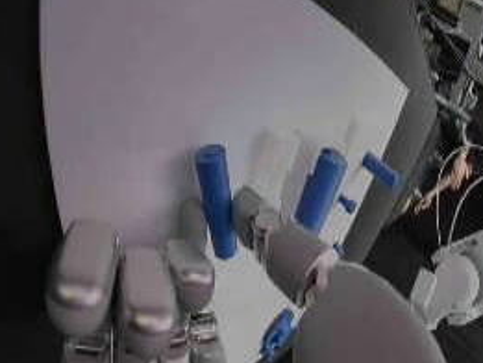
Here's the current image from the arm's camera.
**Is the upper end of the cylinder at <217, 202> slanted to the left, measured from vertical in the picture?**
Yep.

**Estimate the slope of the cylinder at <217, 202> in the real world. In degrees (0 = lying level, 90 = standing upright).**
4°.

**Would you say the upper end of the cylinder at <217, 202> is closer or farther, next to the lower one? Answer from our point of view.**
Closer.

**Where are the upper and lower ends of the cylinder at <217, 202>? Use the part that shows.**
<208, 145> and <226, 258>

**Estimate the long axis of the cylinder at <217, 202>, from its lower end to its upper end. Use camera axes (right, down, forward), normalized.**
x=-0.09, y=-0.81, z=-0.57

